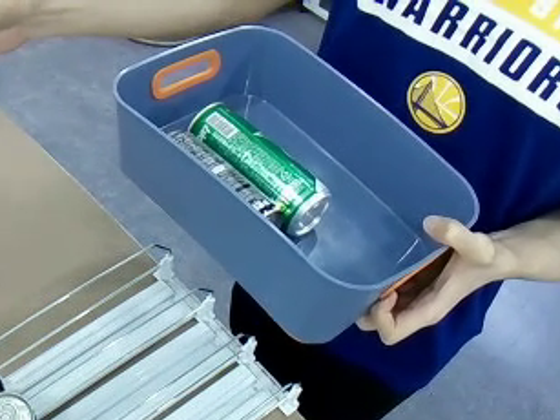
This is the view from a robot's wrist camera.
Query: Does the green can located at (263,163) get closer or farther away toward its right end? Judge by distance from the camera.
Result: Closer
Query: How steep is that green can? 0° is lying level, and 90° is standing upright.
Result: 3°
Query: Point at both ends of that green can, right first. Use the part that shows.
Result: (324,218) and (201,110)
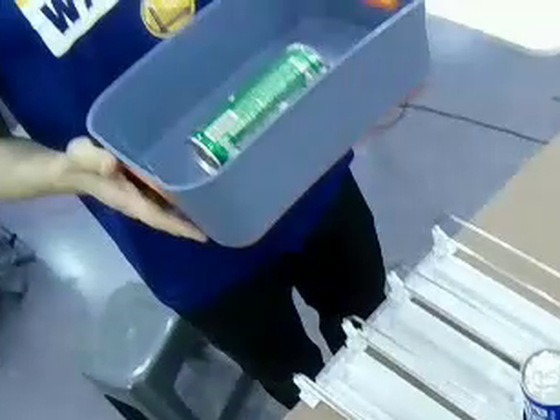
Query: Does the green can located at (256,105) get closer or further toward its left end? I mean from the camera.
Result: Closer
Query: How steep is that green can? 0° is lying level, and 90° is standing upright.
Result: 4°
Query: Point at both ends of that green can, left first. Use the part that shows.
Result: (197,160) and (317,52)
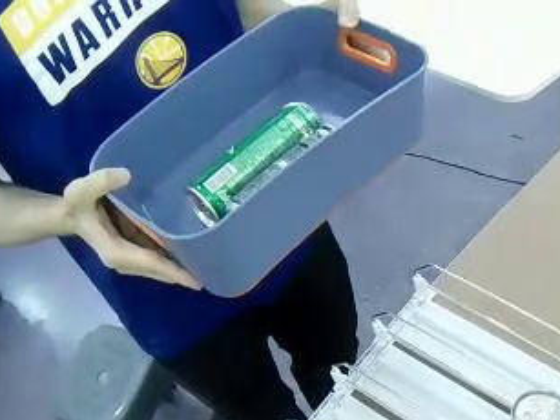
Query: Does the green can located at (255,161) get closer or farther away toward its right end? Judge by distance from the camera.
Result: Farther away
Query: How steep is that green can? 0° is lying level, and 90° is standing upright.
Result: 4°
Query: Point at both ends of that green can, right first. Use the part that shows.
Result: (315,111) and (196,213)
